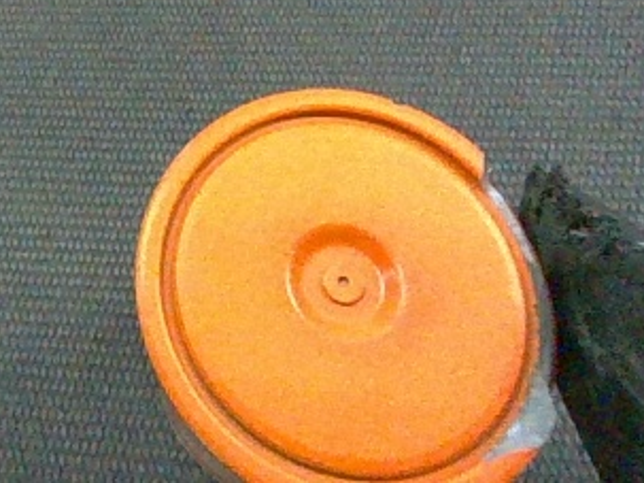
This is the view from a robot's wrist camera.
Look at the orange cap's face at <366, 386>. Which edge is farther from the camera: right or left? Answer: Right.
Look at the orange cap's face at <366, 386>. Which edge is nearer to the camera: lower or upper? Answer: Lower.
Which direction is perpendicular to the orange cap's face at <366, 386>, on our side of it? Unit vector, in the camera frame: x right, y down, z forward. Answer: (0.19, -0.28, -0.94)
